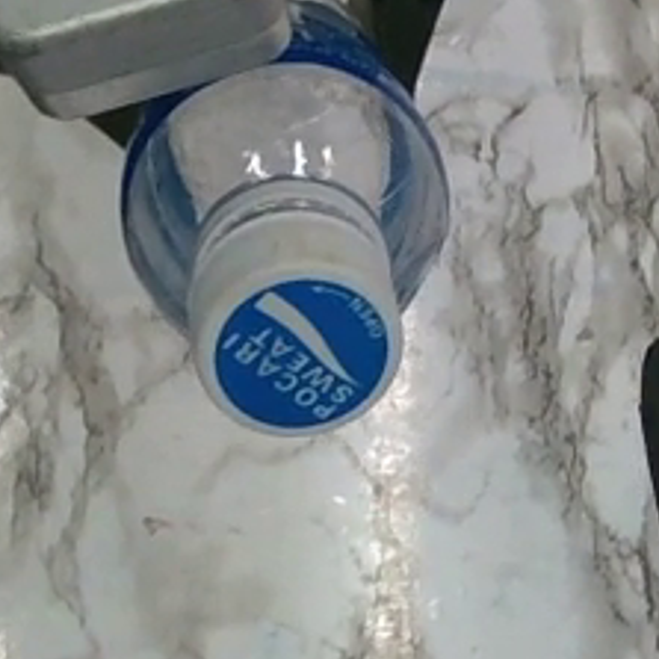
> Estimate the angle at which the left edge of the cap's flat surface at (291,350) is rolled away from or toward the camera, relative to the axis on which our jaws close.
6 deg toward
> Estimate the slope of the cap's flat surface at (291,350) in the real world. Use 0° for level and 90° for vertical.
23 deg
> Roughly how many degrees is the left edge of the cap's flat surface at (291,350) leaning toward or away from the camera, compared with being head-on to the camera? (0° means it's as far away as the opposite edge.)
5 deg toward
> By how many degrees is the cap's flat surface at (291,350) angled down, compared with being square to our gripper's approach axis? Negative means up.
-23
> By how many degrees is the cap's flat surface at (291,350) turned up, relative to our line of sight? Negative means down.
-33
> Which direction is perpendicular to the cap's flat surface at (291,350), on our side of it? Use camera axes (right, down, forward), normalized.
[0.09, 0.53, -0.84]
